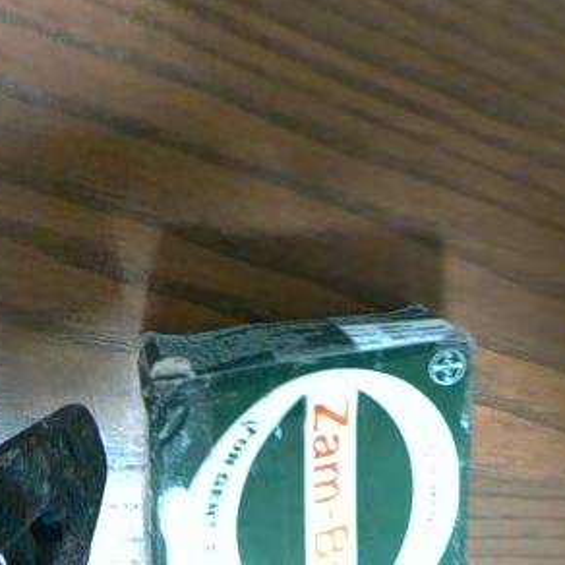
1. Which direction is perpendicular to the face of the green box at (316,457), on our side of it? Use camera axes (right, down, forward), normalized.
x=0.22, y=0.19, z=-0.96
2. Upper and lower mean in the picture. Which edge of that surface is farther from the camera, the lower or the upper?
lower
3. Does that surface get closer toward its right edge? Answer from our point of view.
no
